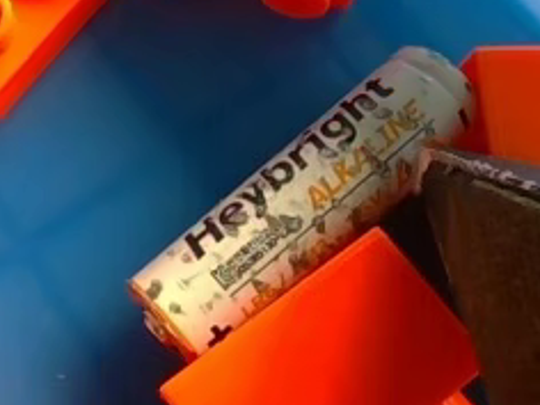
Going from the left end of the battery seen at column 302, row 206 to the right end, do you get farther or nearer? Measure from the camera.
farther
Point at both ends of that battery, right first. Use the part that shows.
column 454, row 66 and column 157, row 337
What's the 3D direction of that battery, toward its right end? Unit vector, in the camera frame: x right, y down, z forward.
x=0.71, y=-0.66, z=0.24
